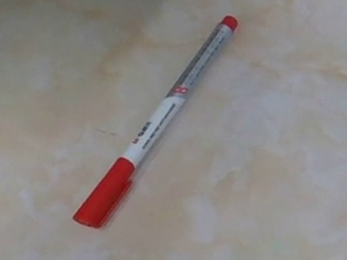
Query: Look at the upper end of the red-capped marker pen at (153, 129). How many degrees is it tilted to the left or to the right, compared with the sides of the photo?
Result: 35° to the right
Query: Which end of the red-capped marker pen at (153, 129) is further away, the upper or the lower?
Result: The upper end
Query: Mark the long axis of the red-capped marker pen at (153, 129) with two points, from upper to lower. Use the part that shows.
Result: (232, 17) and (84, 227)
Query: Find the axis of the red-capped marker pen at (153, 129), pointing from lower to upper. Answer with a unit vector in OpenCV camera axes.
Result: x=0.52, y=-0.75, z=0.42
